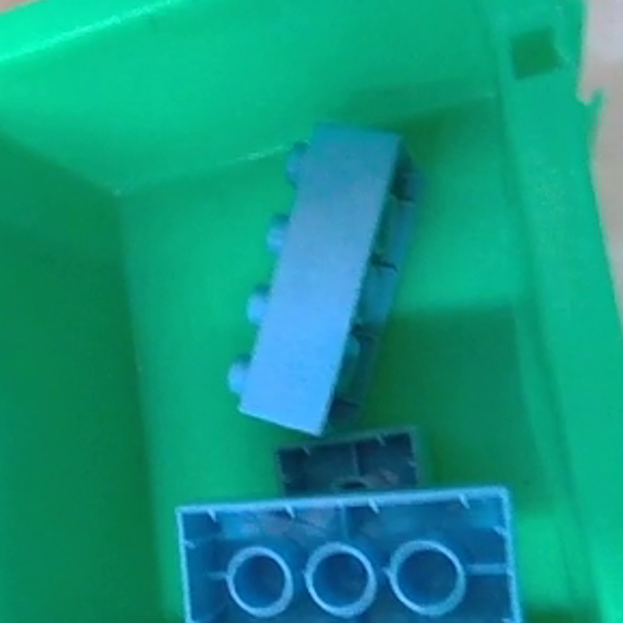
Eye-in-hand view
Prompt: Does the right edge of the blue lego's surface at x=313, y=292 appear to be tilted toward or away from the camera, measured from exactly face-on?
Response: toward

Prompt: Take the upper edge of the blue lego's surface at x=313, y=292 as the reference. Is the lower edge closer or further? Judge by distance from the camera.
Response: closer

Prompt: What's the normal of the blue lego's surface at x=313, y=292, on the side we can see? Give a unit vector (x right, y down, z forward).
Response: x=-0.22, y=-0.18, z=-0.96

